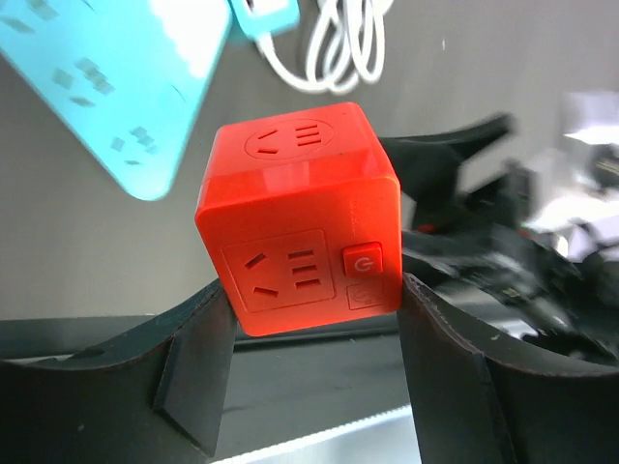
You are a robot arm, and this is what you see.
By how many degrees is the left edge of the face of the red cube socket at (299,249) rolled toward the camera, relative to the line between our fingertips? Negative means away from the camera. 7
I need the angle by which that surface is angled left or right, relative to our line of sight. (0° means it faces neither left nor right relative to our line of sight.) Right by 6 deg.
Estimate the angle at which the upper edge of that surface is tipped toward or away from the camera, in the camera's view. Toward by 39 deg.
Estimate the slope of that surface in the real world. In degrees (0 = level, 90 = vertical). 33 deg.
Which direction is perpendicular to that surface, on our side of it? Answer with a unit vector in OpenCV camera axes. [0.10, 0.59, -0.80]
